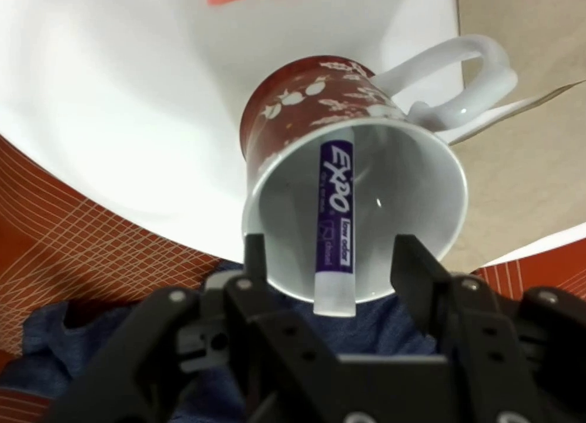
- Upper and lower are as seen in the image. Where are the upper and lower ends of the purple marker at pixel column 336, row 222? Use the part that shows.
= column 338, row 128 and column 334, row 316
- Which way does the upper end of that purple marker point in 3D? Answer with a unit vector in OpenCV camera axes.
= [0.05, -0.97, 0.25]
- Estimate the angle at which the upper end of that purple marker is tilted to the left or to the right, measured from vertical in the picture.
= 1° right.
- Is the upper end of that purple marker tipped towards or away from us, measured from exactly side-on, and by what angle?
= 14° away.
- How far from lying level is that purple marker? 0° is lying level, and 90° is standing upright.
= 47°.
